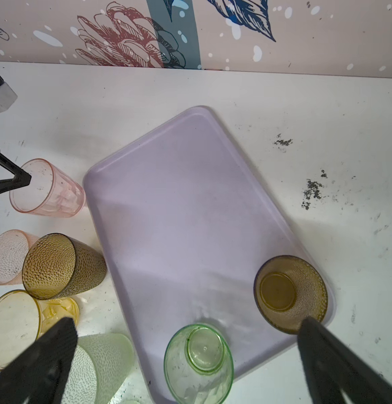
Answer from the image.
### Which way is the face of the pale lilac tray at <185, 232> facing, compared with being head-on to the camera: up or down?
Up

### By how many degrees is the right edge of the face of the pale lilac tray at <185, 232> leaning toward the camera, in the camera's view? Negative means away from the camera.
11

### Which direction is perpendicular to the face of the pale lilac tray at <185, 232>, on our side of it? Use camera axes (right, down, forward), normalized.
x=-0.15, y=-0.32, z=-0.93

